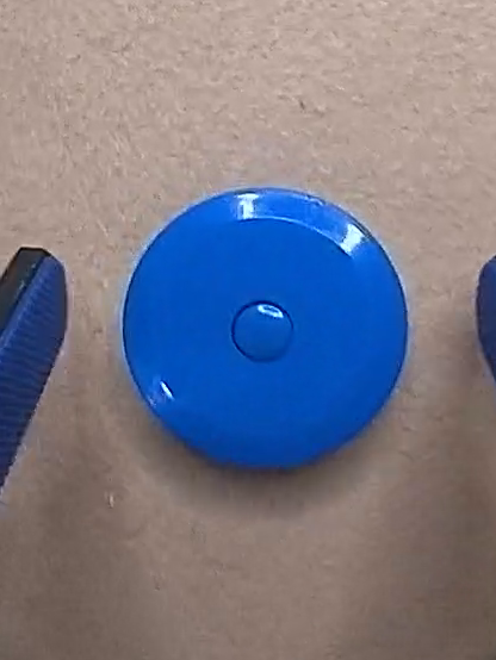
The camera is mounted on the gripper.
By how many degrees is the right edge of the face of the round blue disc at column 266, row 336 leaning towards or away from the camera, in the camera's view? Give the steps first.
Normal (right, down, forward): (-0.10, 0.13, -0.99)
Result: towards by 4°

